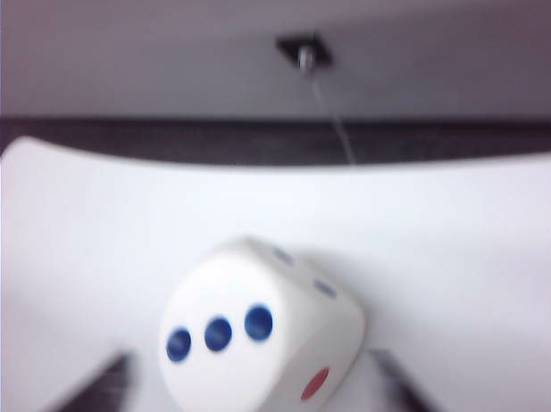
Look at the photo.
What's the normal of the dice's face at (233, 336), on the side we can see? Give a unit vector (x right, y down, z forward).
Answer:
[-0.53, -0.29, -0.80]
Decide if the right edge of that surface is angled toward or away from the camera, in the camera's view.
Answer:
toward
